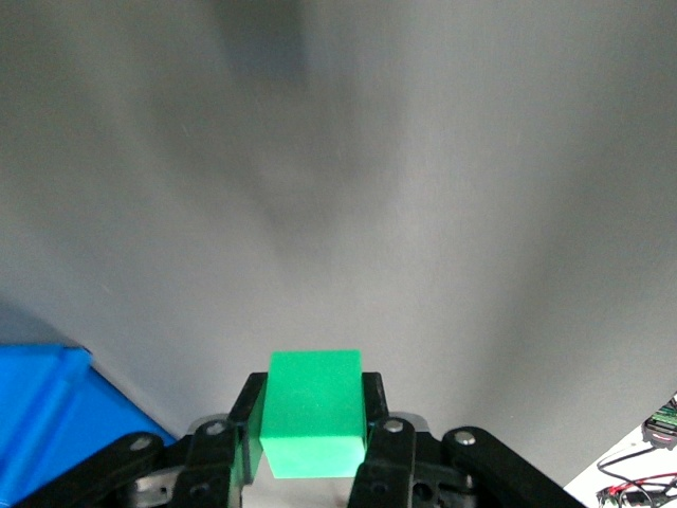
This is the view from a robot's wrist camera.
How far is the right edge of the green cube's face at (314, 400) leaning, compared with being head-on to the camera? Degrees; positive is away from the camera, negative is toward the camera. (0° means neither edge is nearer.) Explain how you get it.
Normal (right, down, forward): [-0.05, -0.79, -0.61]
Result: -6

